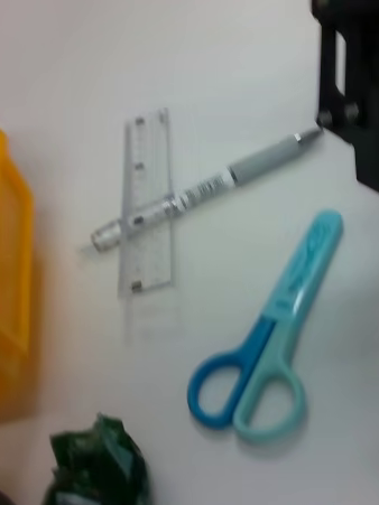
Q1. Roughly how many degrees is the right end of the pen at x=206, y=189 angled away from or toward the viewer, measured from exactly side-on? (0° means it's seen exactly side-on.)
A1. 5 deg away

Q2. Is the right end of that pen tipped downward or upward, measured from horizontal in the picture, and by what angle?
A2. 26 deg up

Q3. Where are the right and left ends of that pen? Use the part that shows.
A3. x=323, y=133 and x=93, y=243

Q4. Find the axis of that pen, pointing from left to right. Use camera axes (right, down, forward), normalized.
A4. (0.90, -0.43, 0.02)

